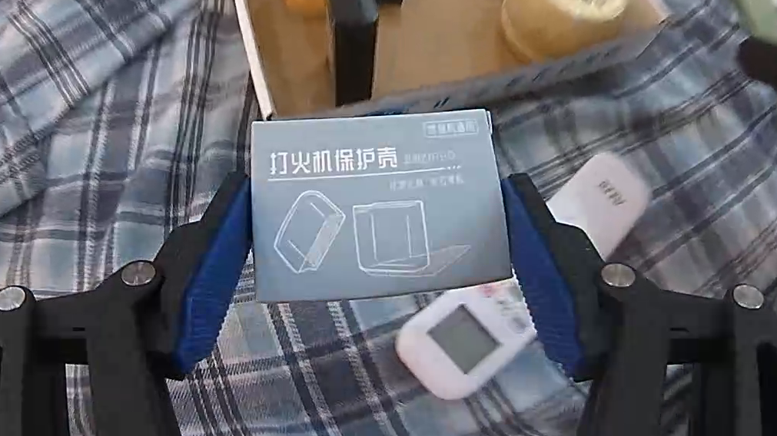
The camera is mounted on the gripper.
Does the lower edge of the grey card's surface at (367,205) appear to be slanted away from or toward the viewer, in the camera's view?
toward the viewer
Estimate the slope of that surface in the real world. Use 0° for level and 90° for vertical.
8°
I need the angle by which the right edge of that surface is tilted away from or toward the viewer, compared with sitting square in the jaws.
3° away from the viewer
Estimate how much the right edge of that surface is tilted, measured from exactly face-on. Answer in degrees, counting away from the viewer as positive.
3
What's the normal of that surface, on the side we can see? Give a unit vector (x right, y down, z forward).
(0.09, -0.18, -0.98)
